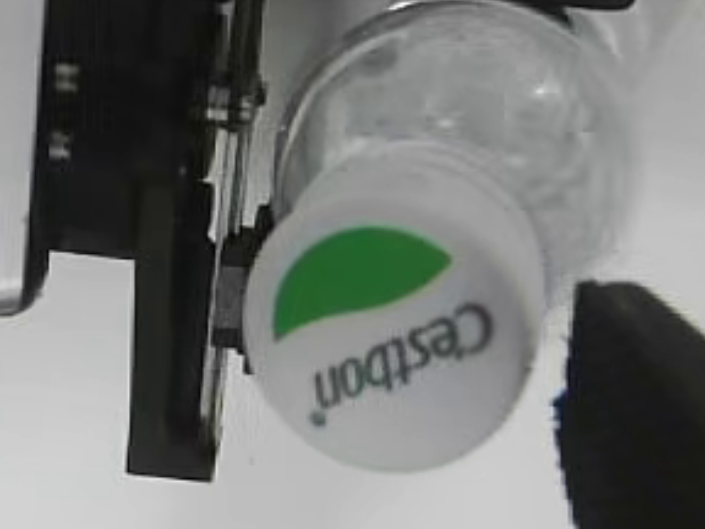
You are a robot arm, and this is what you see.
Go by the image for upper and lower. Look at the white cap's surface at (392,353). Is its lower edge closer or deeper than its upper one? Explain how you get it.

Normal (right, down, forward): [-0.16, 0.27, -0.95]
Result: deeper

